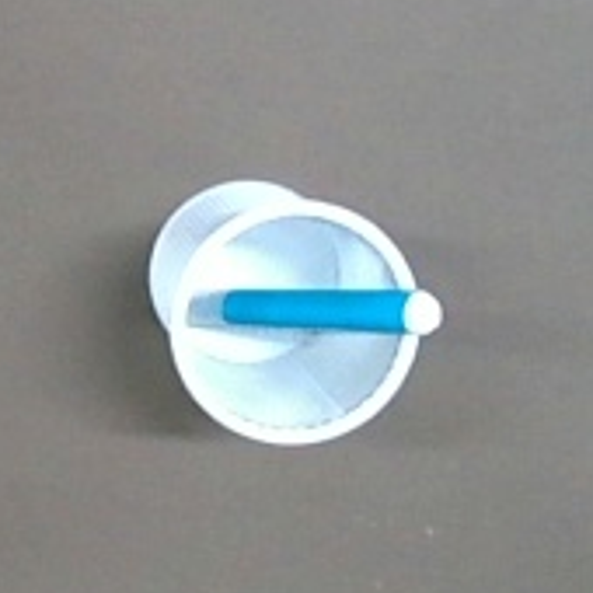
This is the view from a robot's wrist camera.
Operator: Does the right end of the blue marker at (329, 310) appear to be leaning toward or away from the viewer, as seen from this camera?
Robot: toward
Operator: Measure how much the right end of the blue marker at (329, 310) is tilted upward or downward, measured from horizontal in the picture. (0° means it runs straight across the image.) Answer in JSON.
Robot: {"direction": "down", "degrees": 1}
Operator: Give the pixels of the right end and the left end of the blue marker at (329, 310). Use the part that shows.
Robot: (441, 312) and (221, 307)
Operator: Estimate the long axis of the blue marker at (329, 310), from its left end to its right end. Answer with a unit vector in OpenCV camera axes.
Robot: (0.84, 0.01, -0.55)
